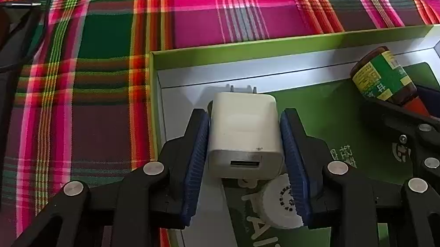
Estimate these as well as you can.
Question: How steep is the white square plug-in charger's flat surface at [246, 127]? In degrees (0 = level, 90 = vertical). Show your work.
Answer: Normal (right, down, forward): x=0.03, y=-0.54, z=-0.84
Up: x=0.07, y=-0.36, z=-0.93
Result: 12 degrees

